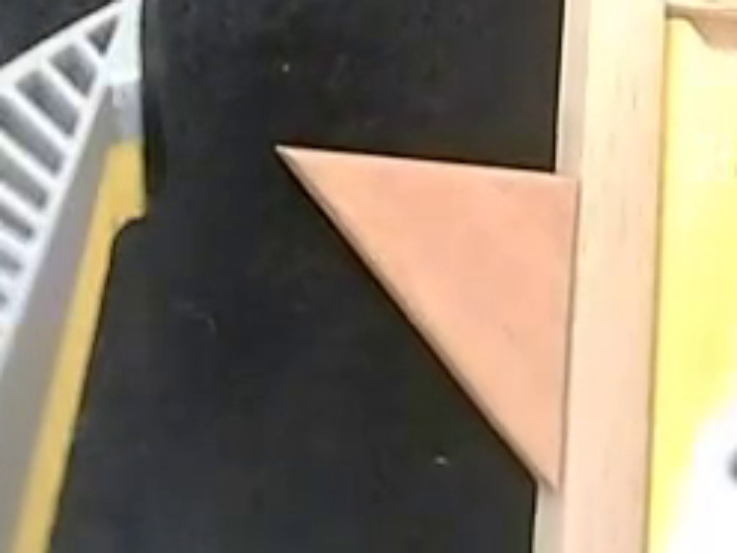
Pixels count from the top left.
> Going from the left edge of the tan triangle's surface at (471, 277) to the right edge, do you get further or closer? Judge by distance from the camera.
Further.
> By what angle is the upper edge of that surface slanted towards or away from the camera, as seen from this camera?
Towards by 6°.
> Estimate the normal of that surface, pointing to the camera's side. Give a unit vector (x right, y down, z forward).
x=0.17, y=0.11, z=-0.98
